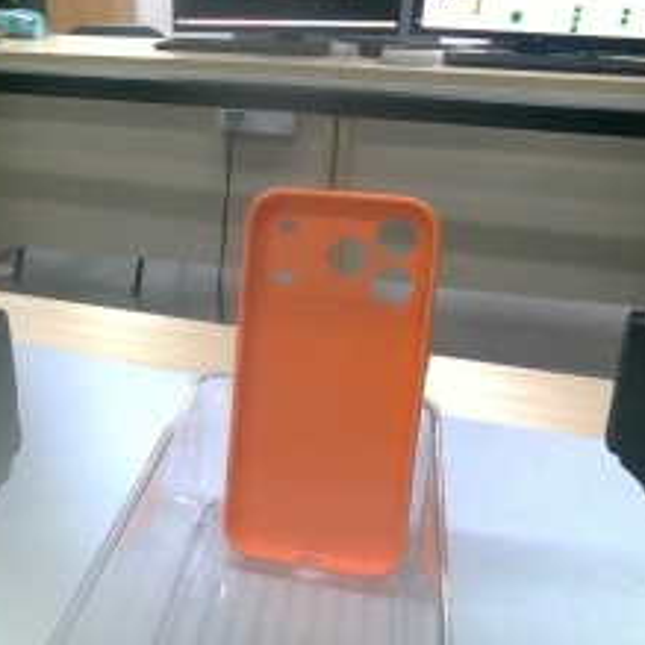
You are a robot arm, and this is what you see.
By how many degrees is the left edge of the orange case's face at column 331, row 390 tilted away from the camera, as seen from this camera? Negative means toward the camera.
4

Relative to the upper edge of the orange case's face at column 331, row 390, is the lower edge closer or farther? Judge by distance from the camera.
farther

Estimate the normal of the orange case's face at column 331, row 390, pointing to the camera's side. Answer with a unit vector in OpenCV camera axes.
[-0.08, 0.13, -0.99]

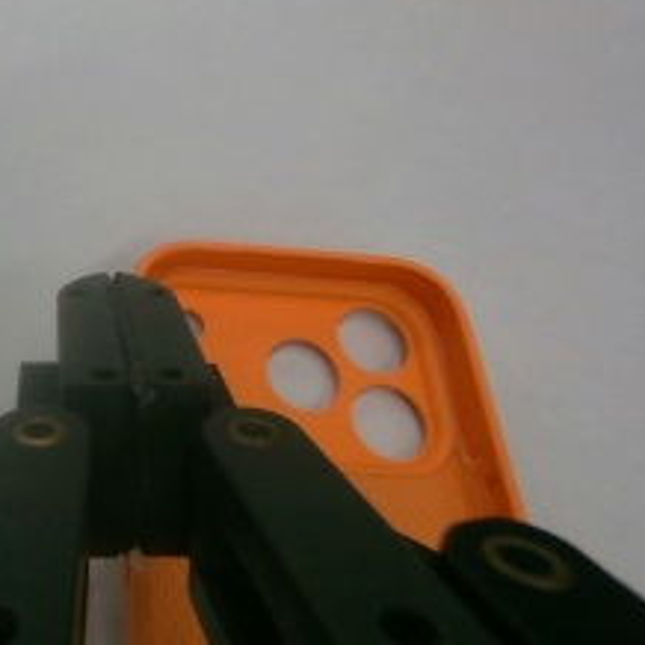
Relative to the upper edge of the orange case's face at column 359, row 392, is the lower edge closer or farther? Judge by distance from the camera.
closer

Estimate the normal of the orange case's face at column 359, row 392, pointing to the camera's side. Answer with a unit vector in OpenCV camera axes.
[0.42, -0.42, -0.80]

